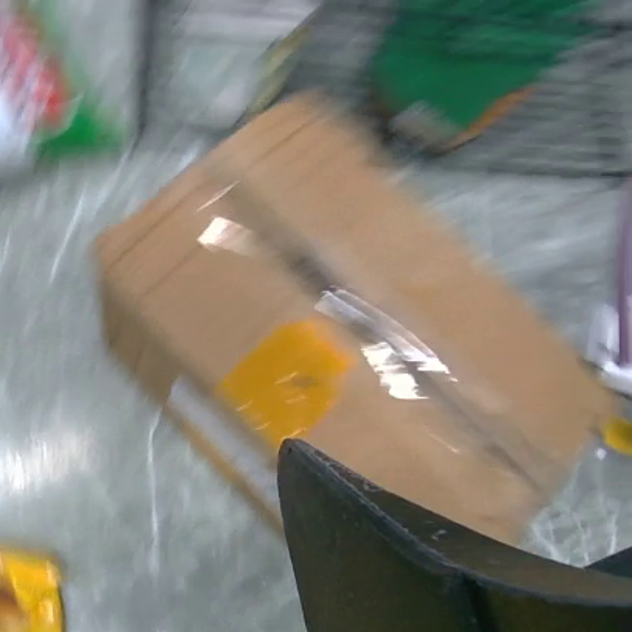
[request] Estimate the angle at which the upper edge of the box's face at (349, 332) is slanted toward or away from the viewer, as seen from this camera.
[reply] Away from the viewer by 18°.
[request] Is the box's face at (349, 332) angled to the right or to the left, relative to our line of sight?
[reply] To the right.
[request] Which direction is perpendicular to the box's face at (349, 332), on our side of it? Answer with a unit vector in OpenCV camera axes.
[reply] (0.30, -0.31, -0.90)
